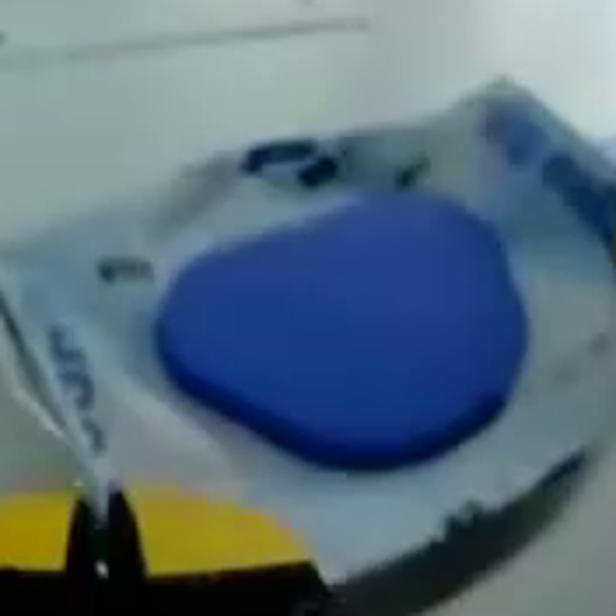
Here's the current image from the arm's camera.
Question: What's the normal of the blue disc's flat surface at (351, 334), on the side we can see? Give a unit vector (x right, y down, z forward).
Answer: x=0.35, y=-0.65, z=-0.67

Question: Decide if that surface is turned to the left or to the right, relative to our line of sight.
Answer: Right.

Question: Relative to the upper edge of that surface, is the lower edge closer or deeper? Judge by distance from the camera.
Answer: Closer.

